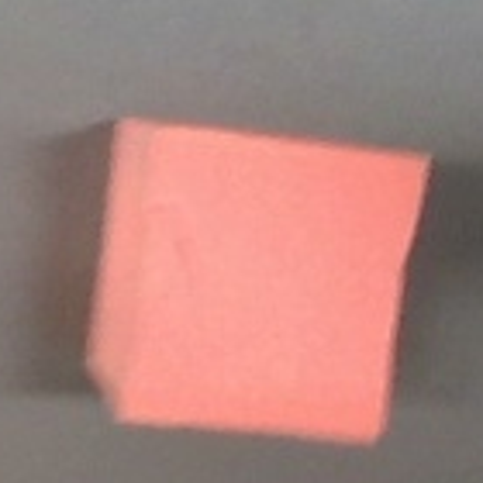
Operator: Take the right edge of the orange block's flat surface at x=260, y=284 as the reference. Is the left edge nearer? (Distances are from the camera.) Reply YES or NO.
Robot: YES
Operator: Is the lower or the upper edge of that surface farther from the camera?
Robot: The lower edge
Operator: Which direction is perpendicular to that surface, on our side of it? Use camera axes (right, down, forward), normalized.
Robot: x=0.19, y=0.12, z=-0.97
